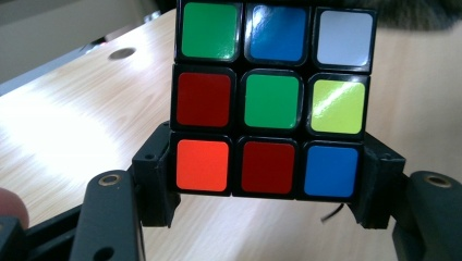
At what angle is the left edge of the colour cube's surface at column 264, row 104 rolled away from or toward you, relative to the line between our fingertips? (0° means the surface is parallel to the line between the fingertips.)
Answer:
Away from me by 2 deg.
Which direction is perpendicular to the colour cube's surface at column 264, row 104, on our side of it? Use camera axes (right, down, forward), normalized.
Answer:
x=-0.04, y=0.12, z=-0.99
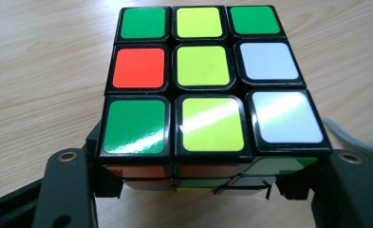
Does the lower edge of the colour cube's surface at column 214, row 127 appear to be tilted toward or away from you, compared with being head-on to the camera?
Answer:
Toward me.
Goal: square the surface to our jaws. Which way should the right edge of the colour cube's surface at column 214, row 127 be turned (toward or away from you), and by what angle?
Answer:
Turn it away from me by 2 deg.
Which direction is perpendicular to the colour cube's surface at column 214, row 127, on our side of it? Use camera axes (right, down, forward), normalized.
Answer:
x=0.03, y=-0.46, z=-0.89
